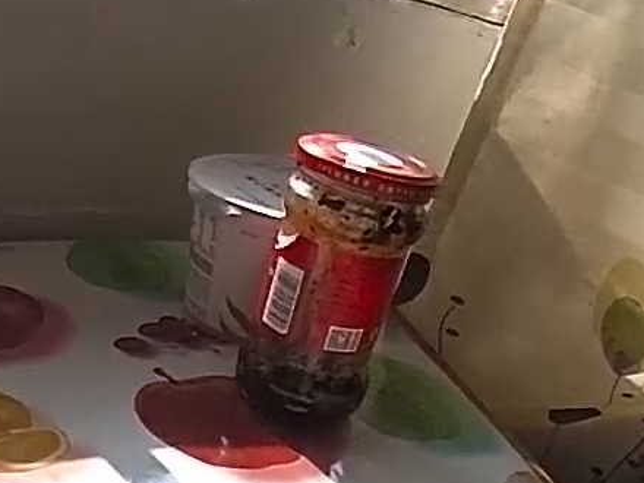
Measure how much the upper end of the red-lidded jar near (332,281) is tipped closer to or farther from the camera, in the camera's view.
Closer by 21 degrees.
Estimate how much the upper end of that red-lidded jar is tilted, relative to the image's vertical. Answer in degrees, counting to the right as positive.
13
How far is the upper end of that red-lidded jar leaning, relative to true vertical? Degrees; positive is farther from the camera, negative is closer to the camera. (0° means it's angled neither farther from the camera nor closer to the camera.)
1
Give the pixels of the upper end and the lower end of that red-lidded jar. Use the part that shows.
(366,139) and (299,425)
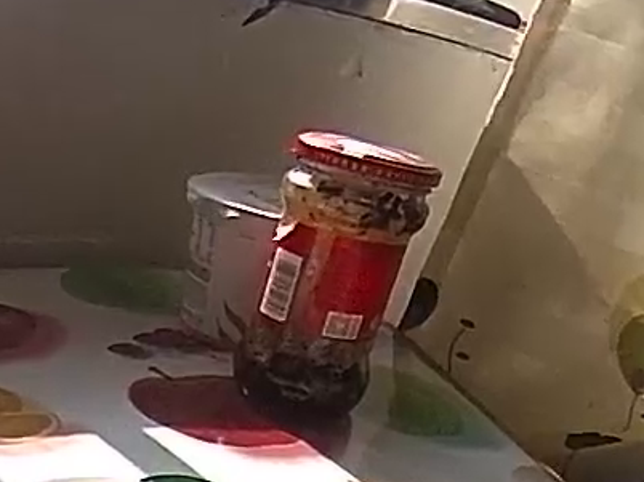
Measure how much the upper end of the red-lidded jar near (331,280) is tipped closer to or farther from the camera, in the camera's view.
Closer by 15 degrees.
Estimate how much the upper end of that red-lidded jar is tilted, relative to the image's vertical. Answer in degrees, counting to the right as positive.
19
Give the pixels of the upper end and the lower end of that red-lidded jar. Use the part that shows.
(379,144) and (285,419)
